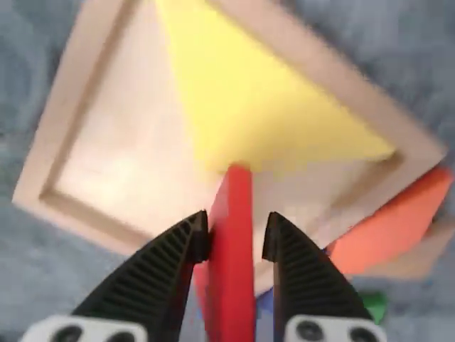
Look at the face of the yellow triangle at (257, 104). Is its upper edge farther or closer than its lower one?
closer

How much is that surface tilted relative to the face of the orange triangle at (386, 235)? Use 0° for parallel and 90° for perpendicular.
3°

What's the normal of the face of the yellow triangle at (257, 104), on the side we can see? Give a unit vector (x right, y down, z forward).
[-0.13, 0.59, -0.79]

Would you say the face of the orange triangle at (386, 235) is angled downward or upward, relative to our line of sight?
down

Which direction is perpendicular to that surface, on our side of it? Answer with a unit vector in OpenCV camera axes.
[-0.08, 0.58, -0.81]

